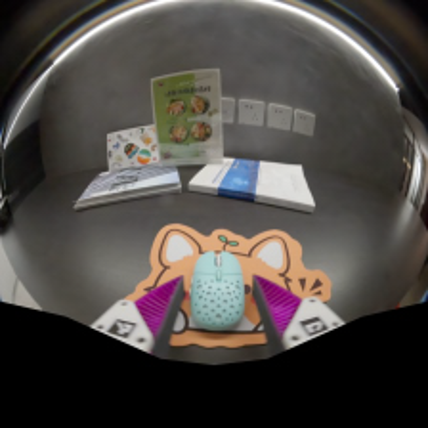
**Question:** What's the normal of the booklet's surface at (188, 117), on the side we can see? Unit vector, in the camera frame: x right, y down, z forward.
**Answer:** [-0.04, 0.57, -0.82]

